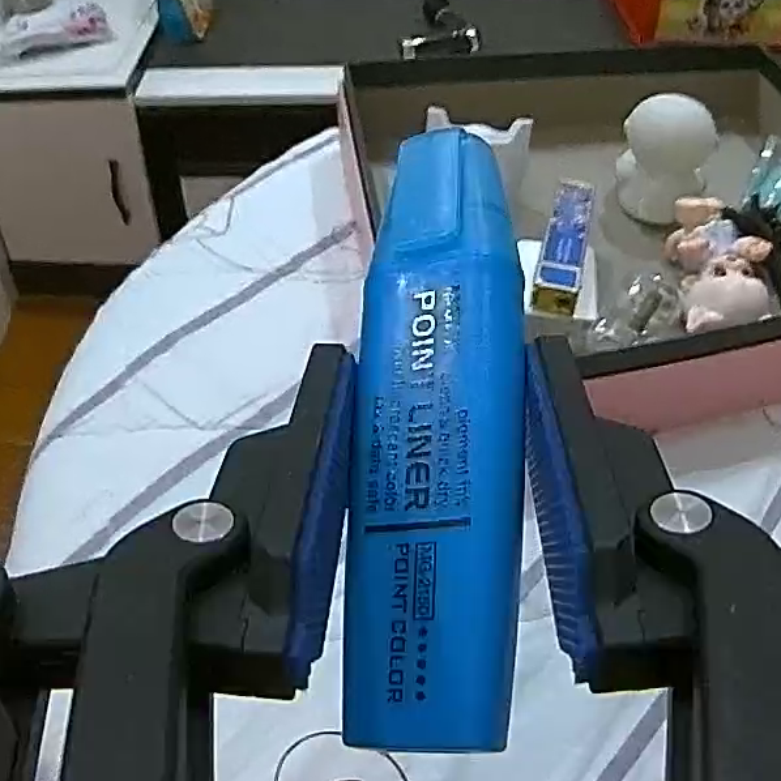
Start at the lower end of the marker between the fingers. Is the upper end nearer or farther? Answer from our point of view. farther
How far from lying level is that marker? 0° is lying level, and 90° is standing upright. 18°
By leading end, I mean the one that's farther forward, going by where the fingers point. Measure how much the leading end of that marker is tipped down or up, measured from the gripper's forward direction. 37° up
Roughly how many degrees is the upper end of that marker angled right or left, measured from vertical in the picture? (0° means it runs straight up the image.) 2° right
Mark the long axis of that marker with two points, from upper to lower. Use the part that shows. x=448, y=120 and x=431, y=754
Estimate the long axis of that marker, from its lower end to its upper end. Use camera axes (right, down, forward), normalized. [0.05, -0.93, 0.35]
